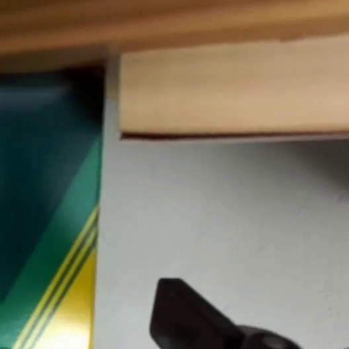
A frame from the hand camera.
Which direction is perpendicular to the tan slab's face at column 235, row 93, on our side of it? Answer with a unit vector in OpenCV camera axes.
[0.07, 0.21, -0.98]
